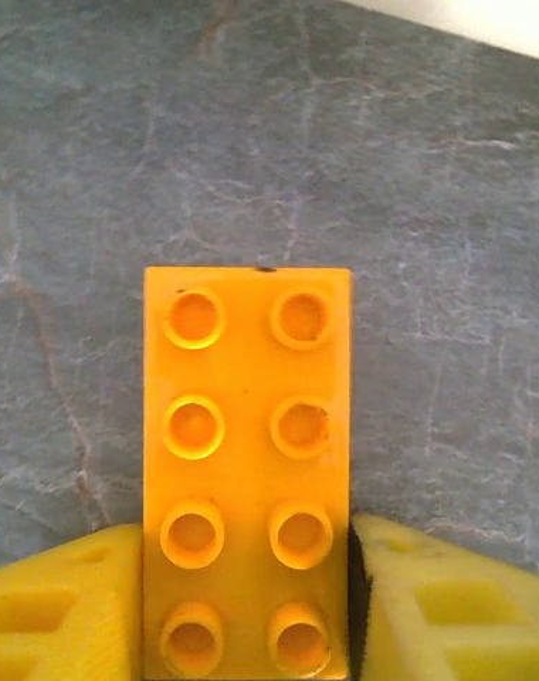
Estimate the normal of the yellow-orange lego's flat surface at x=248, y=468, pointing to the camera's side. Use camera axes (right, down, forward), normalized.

x=0.04, y=0.01, z=-1.00

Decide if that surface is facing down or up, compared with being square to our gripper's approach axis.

up

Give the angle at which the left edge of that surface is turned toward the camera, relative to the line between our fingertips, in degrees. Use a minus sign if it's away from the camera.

1

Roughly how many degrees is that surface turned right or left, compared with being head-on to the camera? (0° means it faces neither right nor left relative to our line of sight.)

0 degrees

